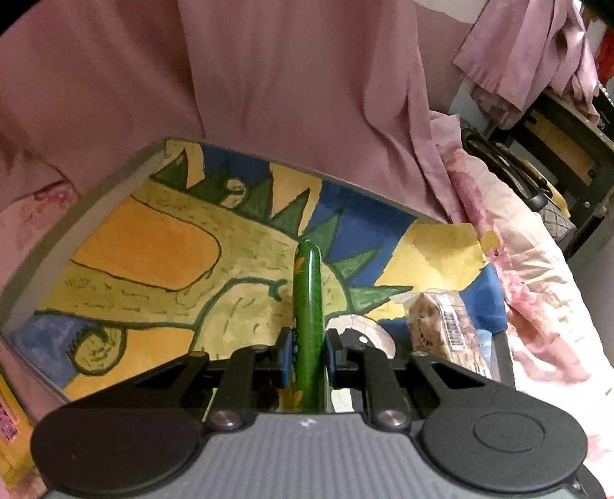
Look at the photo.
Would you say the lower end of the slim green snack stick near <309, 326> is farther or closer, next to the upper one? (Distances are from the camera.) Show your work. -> Ends: lower <310, 412>; upper <307, 239>
Axis, upper to lower (right, down, forward): x=0.01, y=0.74, z=-0.67
Result: Closer
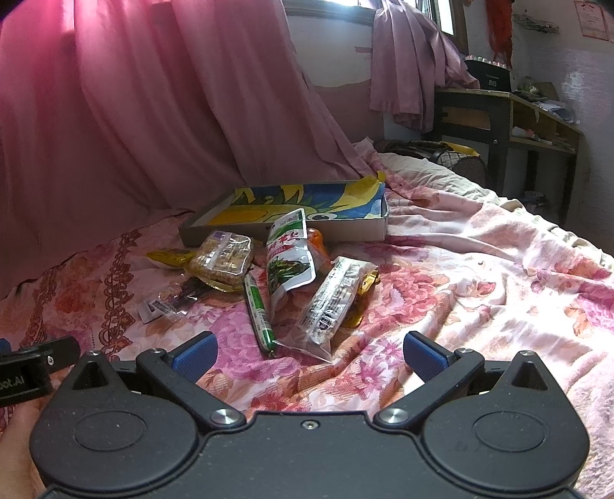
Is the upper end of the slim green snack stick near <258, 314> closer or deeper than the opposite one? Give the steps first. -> Ends: upper <247, 272>; lower <269, 356>
Axis, lower to upper (right, down, forward): x=-0.30, y=-0.48, z=0.83
Result: Deeper
